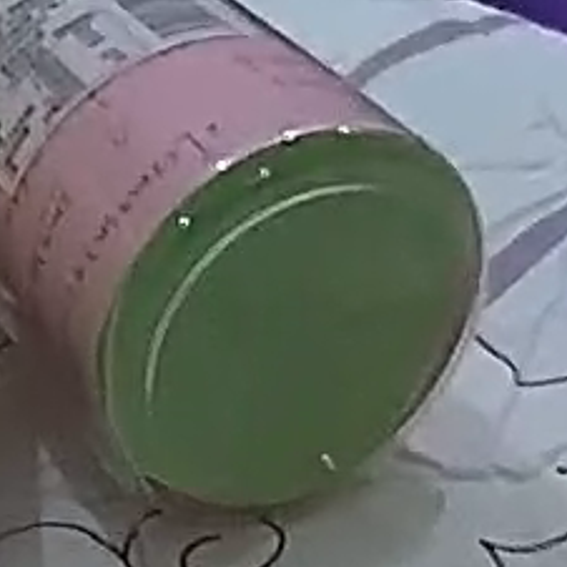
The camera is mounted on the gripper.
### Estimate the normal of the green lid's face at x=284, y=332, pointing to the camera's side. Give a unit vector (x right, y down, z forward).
(0.50, 0.48, -0.72)

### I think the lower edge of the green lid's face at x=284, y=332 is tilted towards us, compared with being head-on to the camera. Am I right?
no

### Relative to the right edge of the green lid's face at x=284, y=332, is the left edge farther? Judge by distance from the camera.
no

